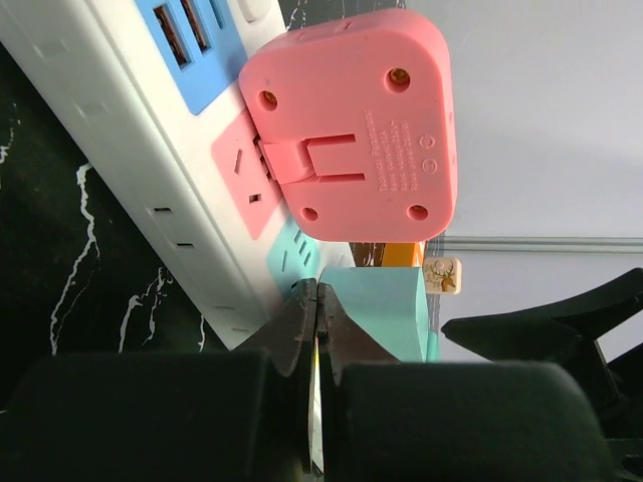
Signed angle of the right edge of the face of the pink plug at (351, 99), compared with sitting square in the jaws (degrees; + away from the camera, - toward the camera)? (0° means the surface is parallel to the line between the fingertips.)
-18
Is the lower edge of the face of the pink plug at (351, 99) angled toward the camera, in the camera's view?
No.
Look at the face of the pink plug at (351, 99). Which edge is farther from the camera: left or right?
The left edge.
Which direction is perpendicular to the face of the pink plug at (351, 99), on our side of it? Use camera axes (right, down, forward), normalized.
(-0.33, 0.67, -0.67)
